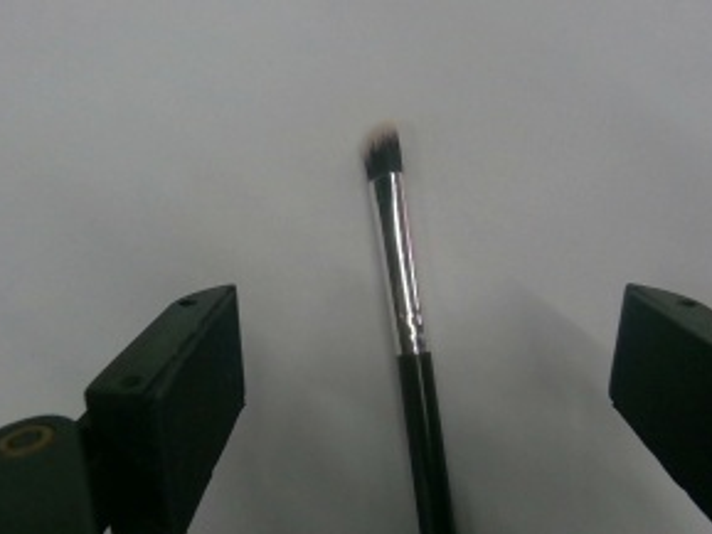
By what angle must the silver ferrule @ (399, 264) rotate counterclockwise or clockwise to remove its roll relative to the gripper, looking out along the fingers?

Turn it 9° clockwise

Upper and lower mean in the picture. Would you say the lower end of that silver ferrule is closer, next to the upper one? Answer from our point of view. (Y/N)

Y

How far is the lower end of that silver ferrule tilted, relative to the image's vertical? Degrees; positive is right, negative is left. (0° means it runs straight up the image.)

8

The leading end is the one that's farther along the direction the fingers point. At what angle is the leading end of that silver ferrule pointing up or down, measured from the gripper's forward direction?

64° up

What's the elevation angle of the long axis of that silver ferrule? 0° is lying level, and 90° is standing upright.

0°

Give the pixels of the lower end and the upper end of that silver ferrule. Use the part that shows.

(412, 354) and (386, 174)

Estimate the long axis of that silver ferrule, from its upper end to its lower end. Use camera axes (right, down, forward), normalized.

(0.13, 0.97, -0.19)

